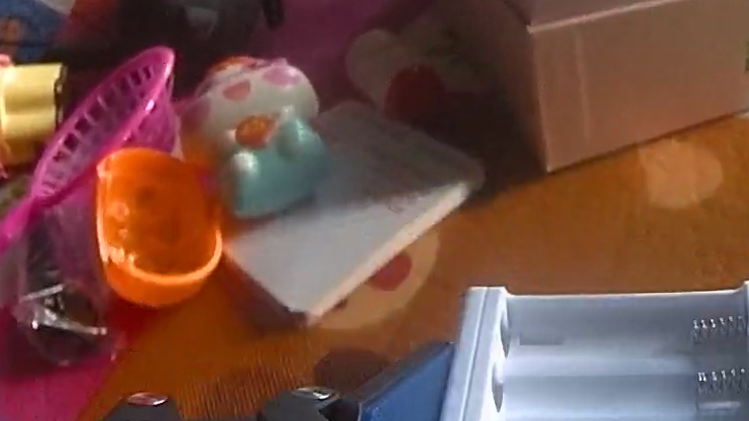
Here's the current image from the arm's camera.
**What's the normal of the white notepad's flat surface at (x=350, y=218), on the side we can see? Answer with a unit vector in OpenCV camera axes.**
(-0.23, -0.73, -0.65)

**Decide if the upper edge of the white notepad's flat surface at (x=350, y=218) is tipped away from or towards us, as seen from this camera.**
away from us

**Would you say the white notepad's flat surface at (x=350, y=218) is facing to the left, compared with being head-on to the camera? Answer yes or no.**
yes

